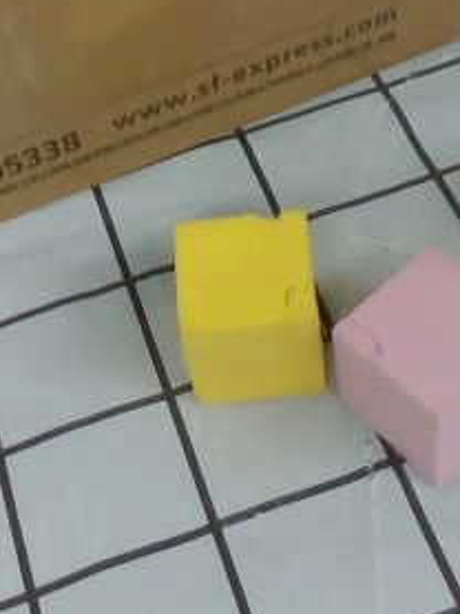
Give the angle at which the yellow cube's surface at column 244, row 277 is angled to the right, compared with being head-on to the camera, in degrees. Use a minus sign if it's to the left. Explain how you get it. Normal (right, down, forward): (-0.12, -0.54, -0.84)
Result: -8
